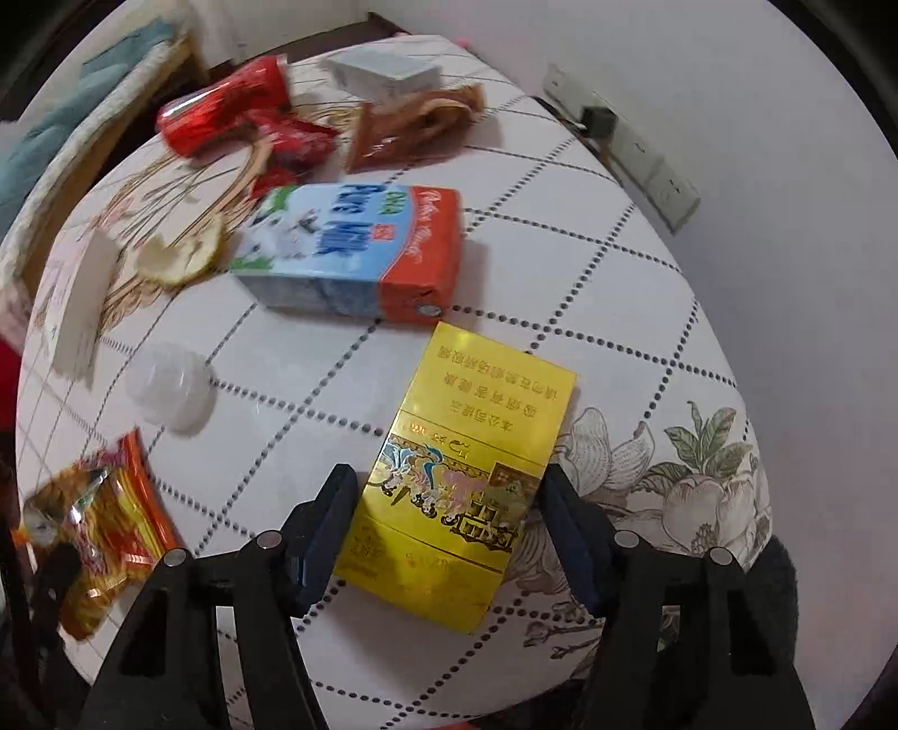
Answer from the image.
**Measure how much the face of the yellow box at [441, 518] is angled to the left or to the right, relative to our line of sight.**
Left by 2°.

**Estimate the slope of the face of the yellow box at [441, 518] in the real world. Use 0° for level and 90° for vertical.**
2°.

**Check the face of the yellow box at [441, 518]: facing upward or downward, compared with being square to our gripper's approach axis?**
Up.

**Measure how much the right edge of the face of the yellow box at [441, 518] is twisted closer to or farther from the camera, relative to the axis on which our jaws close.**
Closer by 2°.

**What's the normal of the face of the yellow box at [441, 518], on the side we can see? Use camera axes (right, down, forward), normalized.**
x=-0.01, y=-0.30, z=-0.95

